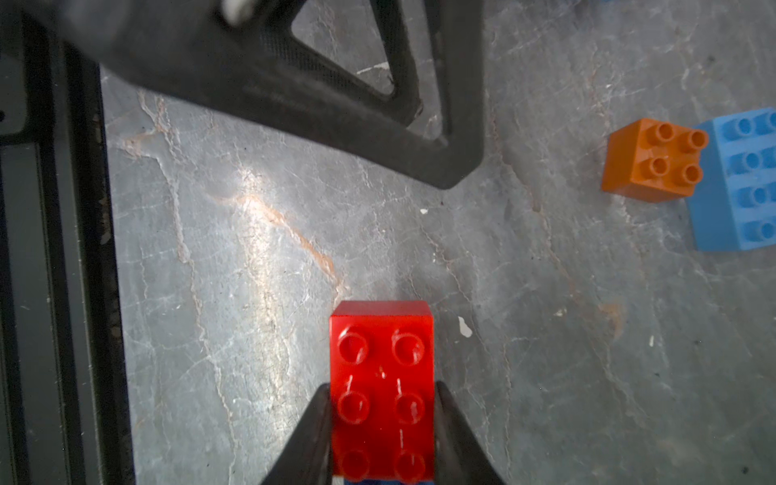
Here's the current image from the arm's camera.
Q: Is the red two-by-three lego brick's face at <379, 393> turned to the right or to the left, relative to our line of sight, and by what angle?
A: 3 deg to the left.
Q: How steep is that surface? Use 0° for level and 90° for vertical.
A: 4 deg.
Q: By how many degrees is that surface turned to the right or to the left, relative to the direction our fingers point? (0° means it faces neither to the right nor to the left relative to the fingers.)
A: 3 deg to the left.
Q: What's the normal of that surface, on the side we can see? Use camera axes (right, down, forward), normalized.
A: [-0.03, -0.08, -1.00]
